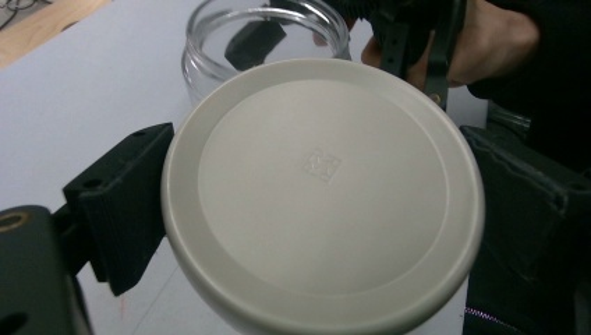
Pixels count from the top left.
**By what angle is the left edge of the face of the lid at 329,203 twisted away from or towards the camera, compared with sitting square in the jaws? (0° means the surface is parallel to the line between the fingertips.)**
towards by 1°

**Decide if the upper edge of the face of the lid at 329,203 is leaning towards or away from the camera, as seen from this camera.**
away

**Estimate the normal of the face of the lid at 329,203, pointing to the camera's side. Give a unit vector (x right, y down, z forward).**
x=0.01, y=-0.46, z=-0.89

